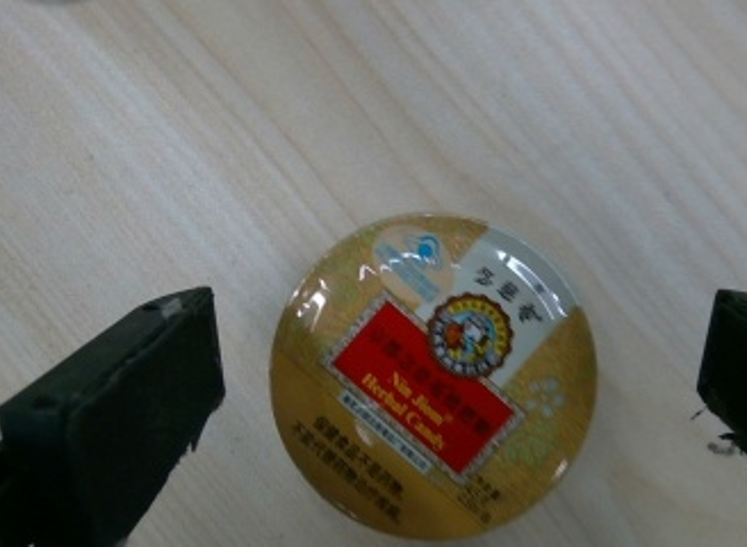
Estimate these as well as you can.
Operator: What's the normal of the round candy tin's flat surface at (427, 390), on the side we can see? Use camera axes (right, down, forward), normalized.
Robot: [-0.09, 0.02, -1.00]
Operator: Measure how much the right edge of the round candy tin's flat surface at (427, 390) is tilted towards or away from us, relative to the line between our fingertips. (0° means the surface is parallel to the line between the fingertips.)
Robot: 0 degrees
